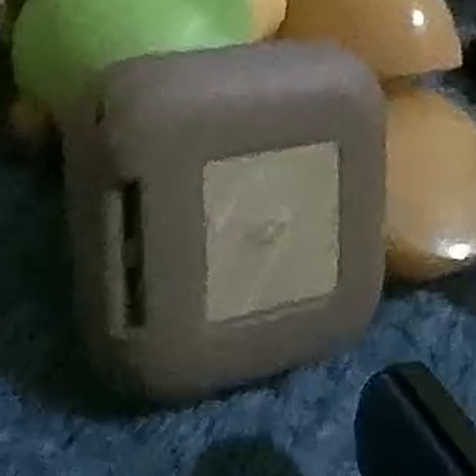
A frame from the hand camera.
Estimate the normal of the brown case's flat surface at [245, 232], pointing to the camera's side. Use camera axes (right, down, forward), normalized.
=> x=0.52, y=0.19, z=-0.83
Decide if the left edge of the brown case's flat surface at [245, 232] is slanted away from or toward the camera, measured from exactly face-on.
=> Toward the camera
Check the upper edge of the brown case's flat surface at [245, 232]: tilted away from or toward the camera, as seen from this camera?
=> Toward the camera
